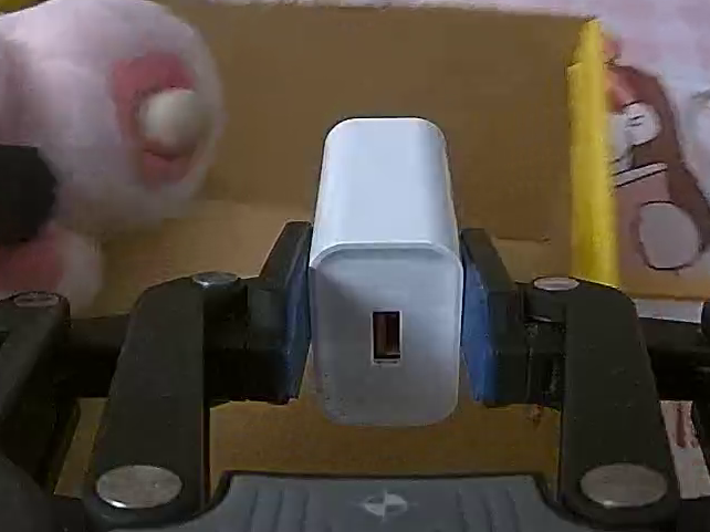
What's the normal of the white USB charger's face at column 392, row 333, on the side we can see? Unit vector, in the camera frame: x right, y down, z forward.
x=-0.06, y=0.39, z=-0.92

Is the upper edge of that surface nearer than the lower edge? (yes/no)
Yes

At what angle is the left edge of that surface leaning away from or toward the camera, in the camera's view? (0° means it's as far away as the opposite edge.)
Away by 1 degree

